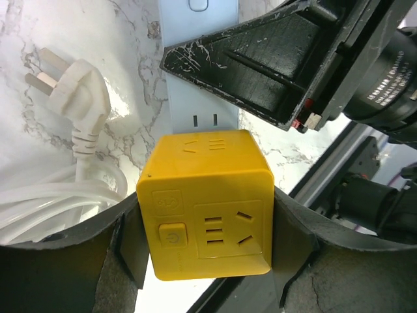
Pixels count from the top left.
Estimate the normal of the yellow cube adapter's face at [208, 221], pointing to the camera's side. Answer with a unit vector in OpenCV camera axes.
[0.04, 0.30, -0.95]
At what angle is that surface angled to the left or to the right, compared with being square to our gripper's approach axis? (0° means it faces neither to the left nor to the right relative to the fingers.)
right by 3 deg
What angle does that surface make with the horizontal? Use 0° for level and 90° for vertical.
30 deg
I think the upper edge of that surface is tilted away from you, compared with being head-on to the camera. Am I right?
no
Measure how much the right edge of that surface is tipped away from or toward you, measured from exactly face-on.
away by 2 deg
